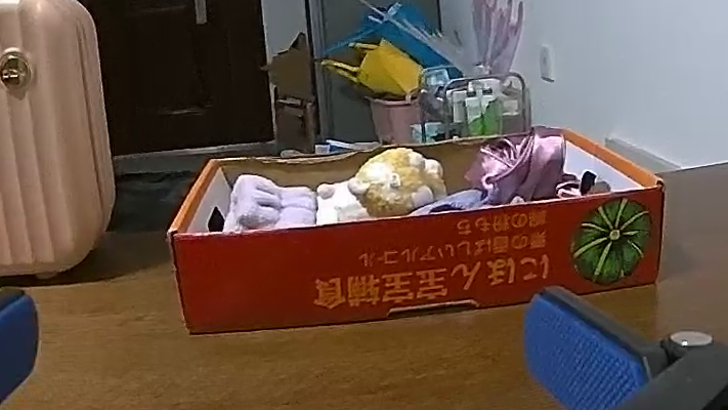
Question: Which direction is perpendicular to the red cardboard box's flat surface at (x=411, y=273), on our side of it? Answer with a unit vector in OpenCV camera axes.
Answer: x=0.07, y=0.31, z=-0.95

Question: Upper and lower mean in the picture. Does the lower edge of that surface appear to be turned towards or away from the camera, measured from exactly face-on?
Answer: away from the camera

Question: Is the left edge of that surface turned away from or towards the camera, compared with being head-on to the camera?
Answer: towards the camera

